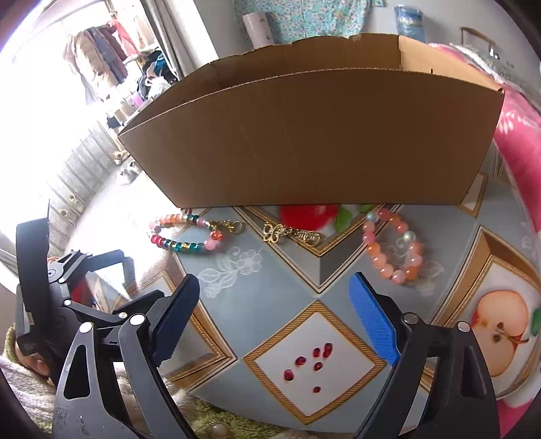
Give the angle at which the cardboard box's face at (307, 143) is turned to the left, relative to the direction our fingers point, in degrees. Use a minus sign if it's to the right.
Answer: 15
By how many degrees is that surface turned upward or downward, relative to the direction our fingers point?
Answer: downward by 43 deg
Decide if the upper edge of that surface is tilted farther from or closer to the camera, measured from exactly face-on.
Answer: closer to the camera
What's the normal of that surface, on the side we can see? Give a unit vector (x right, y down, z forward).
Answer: (-0.20, 0.83, -0.52)
